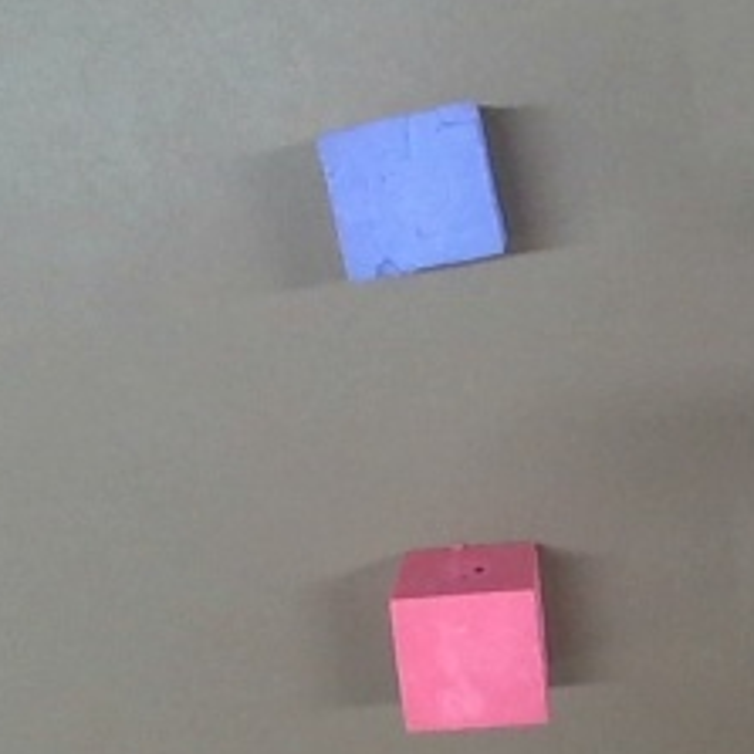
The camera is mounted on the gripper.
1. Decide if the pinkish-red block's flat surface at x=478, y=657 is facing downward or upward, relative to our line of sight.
Down
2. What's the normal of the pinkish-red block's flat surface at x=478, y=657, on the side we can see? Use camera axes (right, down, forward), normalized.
(-0.16, 0.22, -0.96)
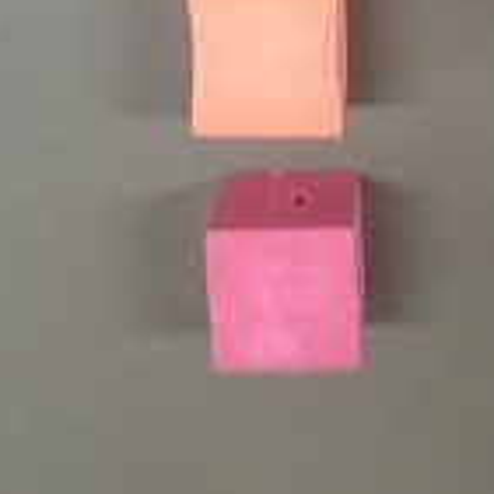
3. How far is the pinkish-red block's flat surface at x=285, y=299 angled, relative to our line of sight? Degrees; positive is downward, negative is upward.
27
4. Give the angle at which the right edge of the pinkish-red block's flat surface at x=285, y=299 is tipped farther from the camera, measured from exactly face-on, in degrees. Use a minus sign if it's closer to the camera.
-8
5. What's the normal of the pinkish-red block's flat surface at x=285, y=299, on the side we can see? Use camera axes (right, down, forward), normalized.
(-0.15, 0.41, -0.90)
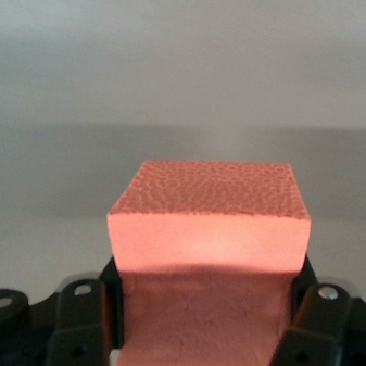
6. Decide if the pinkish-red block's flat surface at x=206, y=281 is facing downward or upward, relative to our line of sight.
Down
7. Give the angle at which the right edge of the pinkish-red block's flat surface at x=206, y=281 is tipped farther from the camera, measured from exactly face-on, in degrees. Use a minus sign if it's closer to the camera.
-2
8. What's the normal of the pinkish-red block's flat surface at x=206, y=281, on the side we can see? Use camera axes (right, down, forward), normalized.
(-0.09, 0.36, -0.93)
